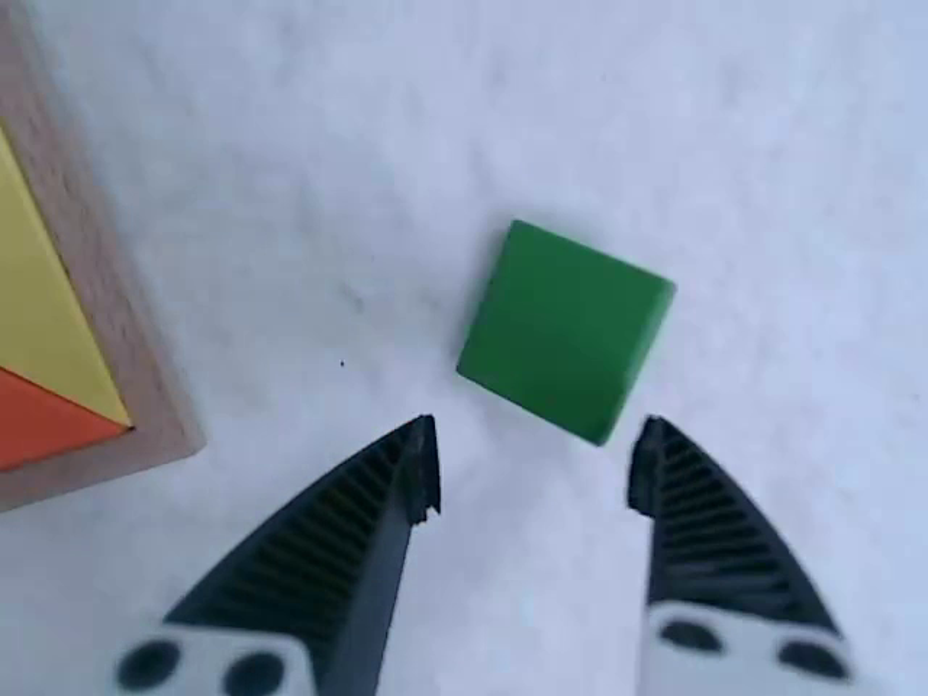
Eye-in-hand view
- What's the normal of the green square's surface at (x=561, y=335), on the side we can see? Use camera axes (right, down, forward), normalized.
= x=-0.31, y=0.12, z=-0.94
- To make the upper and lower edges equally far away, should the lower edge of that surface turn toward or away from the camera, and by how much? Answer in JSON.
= {"turn": "toward", "degrees": 6}
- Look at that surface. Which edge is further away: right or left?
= left
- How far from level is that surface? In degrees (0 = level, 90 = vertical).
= 16 deg
